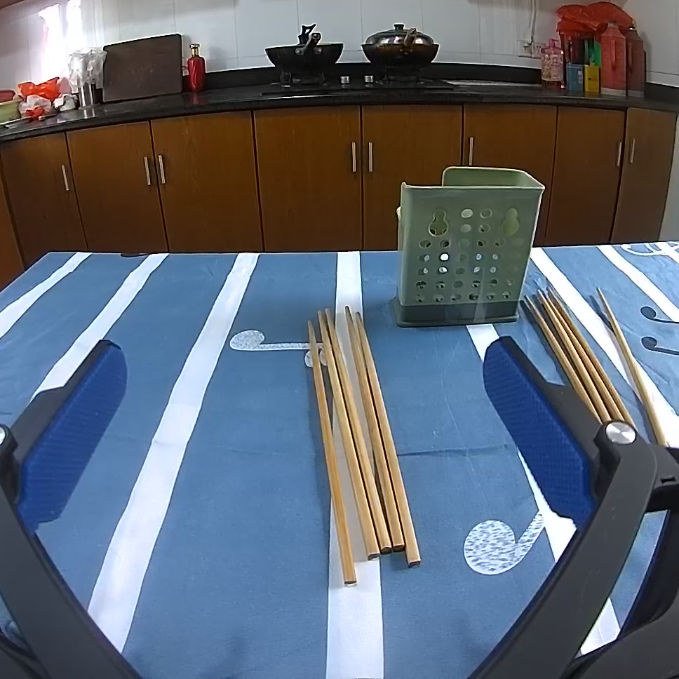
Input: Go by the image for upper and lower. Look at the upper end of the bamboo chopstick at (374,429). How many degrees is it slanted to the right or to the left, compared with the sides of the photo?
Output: 11° left
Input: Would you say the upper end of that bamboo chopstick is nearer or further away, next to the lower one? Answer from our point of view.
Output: Further away
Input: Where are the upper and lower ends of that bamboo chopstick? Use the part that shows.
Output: (348,306) and (397,550)
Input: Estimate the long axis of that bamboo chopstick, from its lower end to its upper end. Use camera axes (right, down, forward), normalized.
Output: [-0.09, -0.58, 0.81]
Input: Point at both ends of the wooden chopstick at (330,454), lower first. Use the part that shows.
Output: (351,584) and (309,321)
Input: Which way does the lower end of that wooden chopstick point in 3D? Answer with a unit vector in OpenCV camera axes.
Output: [0.15, 0.60, -0.79]
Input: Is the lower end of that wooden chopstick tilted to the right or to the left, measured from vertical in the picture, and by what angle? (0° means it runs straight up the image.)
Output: 9° right
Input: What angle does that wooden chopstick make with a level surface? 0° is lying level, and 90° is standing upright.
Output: 1°
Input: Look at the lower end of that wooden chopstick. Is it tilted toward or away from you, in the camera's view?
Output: Toward
